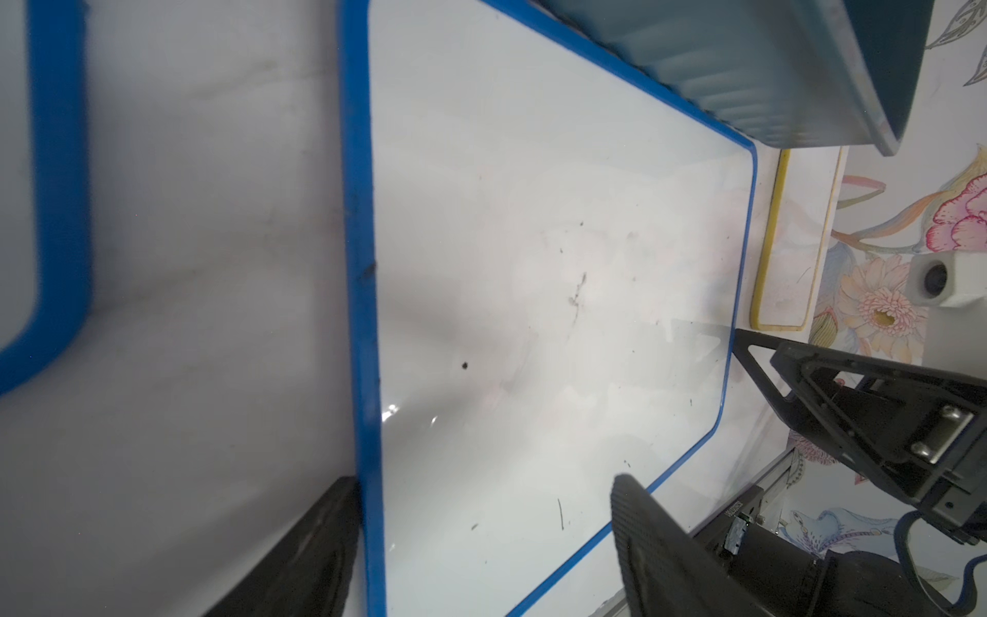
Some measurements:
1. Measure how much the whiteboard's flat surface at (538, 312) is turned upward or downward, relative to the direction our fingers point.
Upward by 14 degrees.
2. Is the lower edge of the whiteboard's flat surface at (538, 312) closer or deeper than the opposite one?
Deeper.
